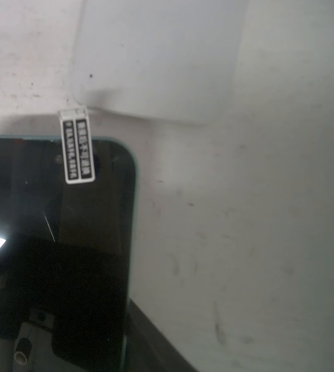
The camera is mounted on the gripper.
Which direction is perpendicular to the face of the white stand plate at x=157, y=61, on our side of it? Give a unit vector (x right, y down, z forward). [0.41, -0.01, -0.91]
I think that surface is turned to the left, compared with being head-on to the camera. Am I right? No.
